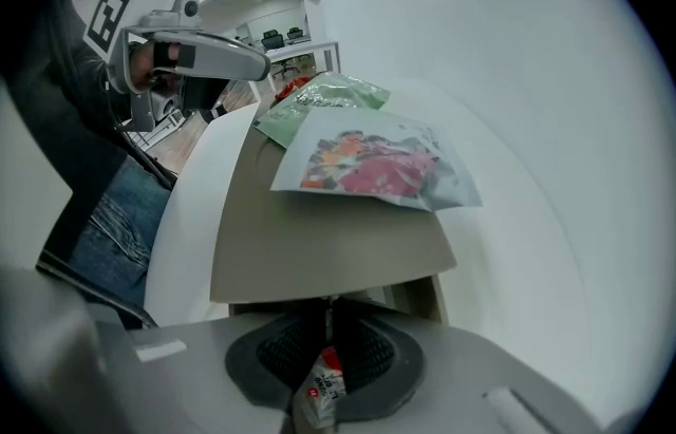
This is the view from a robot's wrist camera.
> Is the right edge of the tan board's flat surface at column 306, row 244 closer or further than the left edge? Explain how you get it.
Normal (right, down, forward): (-0.08, -0.47, -0.88)
Result: closer
